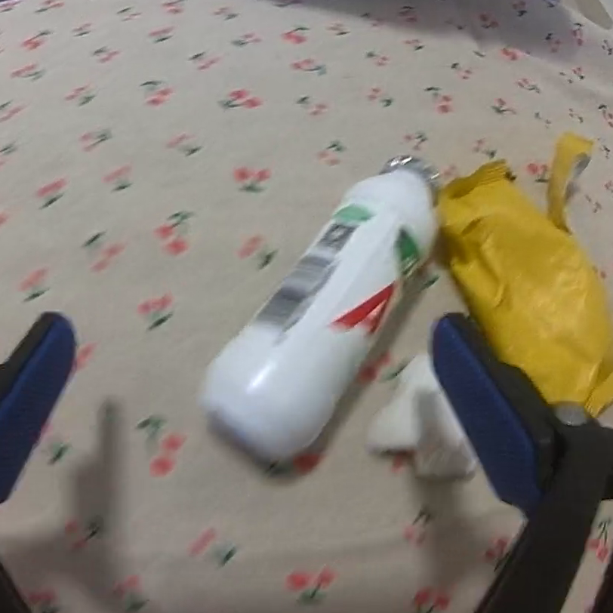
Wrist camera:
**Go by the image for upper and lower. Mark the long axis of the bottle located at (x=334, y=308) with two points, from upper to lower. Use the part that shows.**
(x=422, y=160) and (x=235, y=447)

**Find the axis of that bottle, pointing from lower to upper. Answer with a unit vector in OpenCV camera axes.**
[0.51, -0.75, 0.43]

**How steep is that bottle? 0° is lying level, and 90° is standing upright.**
1°

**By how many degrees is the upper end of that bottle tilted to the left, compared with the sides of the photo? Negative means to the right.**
-33

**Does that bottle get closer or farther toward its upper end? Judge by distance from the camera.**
Farther

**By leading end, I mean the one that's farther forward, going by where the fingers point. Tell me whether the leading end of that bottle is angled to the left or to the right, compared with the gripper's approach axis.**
Right

